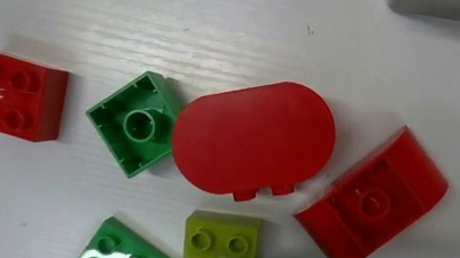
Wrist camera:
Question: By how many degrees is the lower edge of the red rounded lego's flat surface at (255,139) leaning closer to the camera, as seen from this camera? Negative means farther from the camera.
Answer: -5

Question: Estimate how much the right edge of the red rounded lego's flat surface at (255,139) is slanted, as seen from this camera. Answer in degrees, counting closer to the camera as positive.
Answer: 6

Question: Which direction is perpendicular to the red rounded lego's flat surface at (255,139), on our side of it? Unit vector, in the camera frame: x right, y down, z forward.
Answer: [-0.15, 0.07, -0.99]

